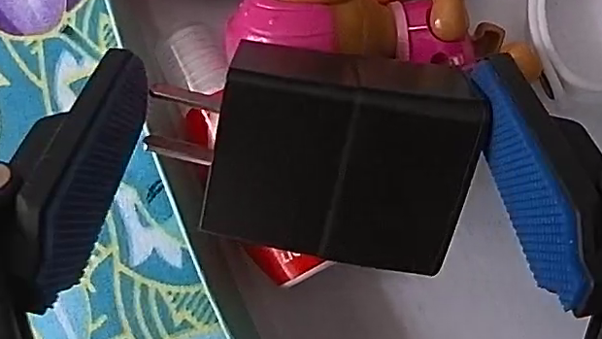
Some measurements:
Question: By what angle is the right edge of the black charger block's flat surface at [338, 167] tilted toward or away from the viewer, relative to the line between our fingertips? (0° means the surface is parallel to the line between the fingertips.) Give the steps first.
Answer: Normal (right, down, forward): x=-0.02, y=0.26, z=-0.96
Line between the fingertips: x=1.00, y=0.00, z=0.01
Result: Toward the viewer by 2 degrees

